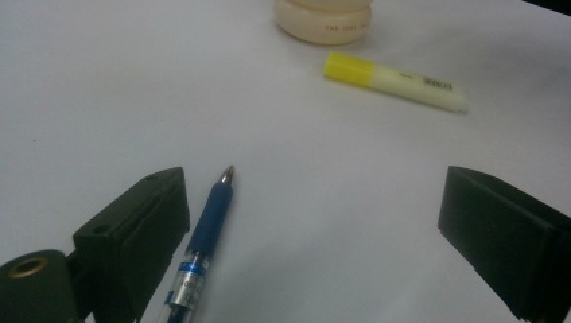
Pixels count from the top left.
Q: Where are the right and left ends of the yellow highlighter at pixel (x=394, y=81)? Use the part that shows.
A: (x=470, y=103) and (x=325, y=62)
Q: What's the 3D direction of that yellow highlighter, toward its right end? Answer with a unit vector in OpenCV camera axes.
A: [0.94, 0.31, -0.12]
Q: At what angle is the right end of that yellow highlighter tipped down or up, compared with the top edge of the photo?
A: Down by 16 degrees.
